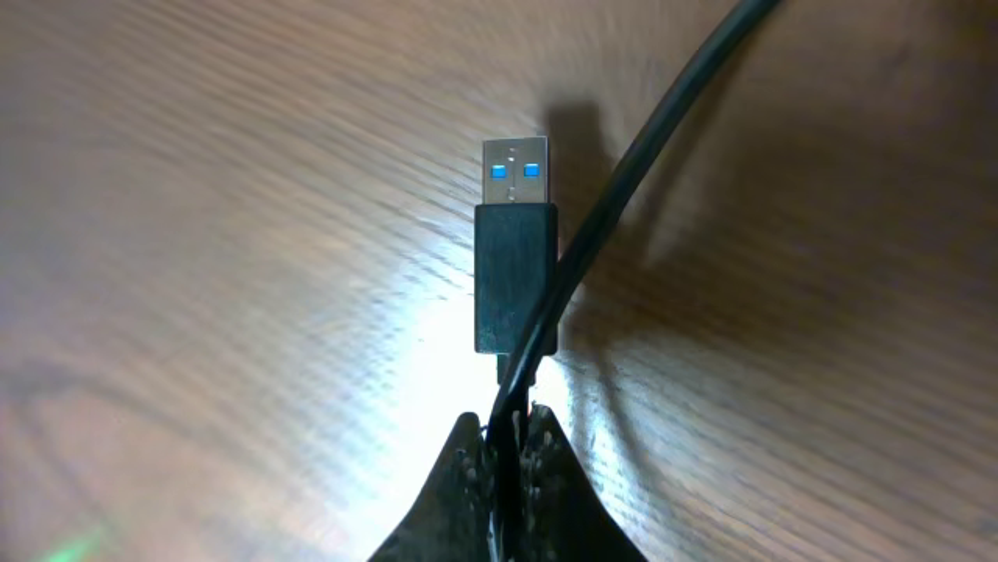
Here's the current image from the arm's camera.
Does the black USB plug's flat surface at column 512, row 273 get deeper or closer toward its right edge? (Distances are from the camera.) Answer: closer
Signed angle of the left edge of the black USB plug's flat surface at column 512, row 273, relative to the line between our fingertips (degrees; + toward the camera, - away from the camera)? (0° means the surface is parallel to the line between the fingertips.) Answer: -10
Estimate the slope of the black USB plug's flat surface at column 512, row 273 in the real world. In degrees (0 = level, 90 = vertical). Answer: 11°
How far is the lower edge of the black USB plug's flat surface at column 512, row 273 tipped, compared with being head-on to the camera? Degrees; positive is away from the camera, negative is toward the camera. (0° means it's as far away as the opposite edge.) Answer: 5
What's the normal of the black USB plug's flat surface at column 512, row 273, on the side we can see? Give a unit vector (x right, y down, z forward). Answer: [-0.17, 0.09, -0.98]
